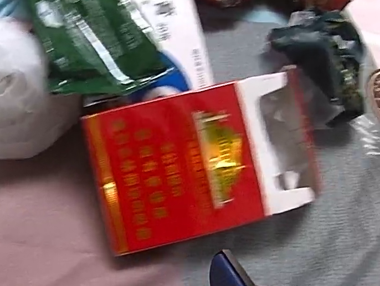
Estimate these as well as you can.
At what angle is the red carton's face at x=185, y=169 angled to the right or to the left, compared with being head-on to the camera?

Right by 7 degrees.

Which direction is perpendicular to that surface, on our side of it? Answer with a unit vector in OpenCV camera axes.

[0.13, -0.08, -0.99]

